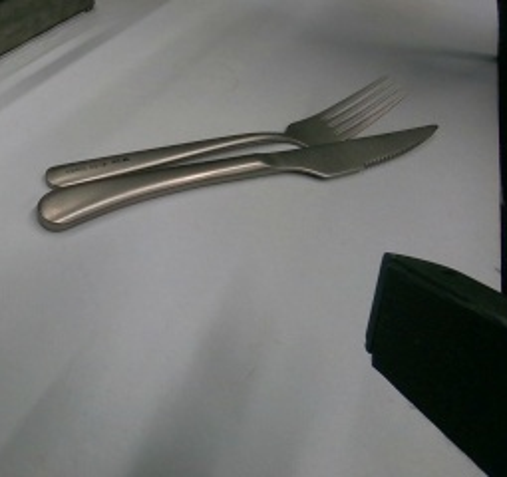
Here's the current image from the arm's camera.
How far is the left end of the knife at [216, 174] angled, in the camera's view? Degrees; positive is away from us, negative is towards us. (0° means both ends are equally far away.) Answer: -37
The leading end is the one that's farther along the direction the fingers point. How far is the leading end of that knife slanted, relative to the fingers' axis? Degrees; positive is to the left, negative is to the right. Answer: -70
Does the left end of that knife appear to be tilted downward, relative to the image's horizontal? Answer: yes
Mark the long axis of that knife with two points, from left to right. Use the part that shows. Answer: [35, 204] and [437, 139]
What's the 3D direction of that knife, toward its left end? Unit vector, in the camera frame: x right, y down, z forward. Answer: (-0.81, 0.18, -0.56)
